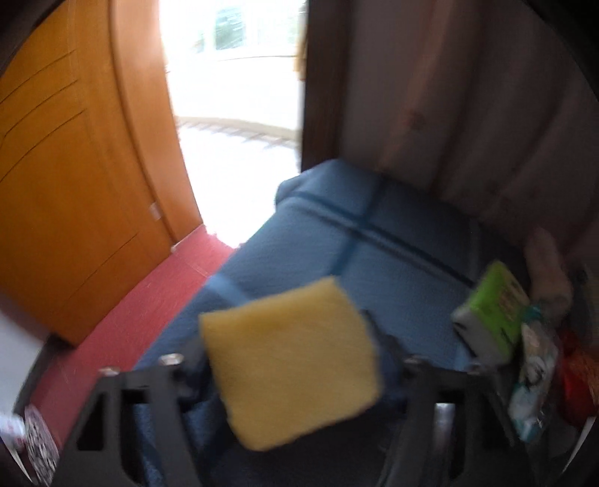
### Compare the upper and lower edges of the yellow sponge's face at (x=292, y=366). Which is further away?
the upper edge

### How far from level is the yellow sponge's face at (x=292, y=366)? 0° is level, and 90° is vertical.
5°

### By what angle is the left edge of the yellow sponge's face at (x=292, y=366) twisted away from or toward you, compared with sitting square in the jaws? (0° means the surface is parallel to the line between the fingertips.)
toward me by 6°

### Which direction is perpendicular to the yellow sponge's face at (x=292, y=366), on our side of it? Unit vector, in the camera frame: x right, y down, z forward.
(0.14, -0.63, -0.77)

